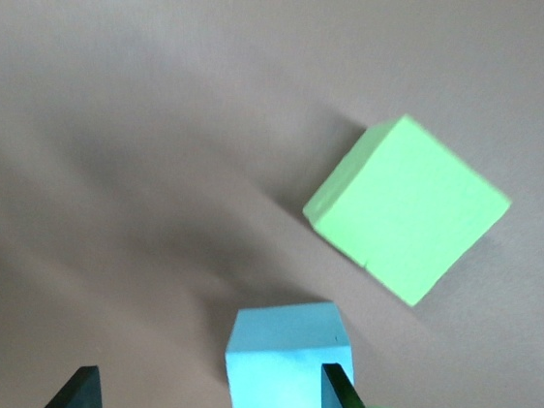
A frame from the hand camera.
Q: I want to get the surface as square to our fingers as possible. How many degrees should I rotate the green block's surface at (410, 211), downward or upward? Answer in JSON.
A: {"turn": "up", "degrees": 1}
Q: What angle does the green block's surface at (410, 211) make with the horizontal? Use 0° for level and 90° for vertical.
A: 2°
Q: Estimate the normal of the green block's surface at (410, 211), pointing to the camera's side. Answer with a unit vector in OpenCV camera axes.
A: (-0.05, 0.05, -1.00)
